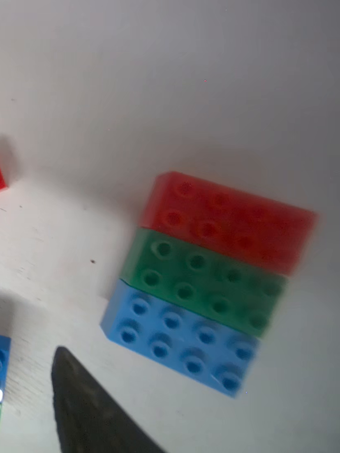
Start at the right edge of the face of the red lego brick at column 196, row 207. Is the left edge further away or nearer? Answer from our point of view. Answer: Nearer
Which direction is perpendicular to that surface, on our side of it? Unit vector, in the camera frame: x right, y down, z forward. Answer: x=0.35, y=0.06, z=-0.93
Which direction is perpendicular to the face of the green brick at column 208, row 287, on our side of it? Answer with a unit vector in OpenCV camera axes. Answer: x=0.38, y=0.02, z=-0.92
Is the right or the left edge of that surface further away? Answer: The right edge
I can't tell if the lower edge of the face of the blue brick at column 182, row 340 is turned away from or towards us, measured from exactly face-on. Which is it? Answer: Away from us
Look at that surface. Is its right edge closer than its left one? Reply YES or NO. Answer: NO
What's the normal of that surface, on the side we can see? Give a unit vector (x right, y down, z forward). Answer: x=0.37, y=0.08, z=-0.92
